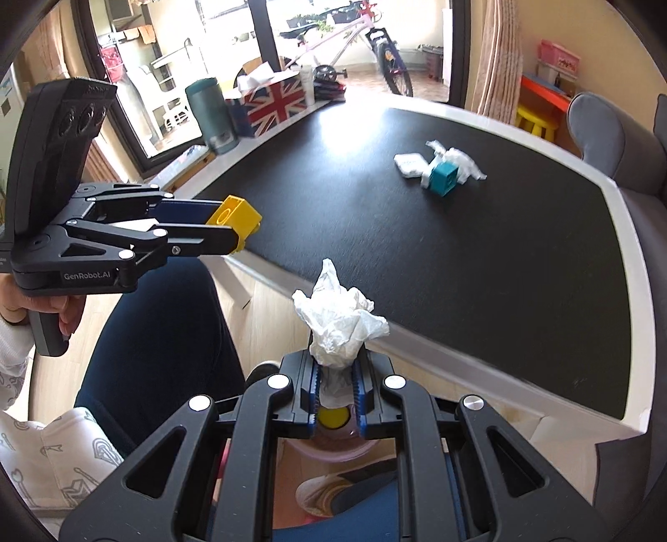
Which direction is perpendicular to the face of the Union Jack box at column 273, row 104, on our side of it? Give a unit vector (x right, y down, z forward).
(0.80, 0.43, -0.41)
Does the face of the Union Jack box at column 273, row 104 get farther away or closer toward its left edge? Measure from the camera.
closer
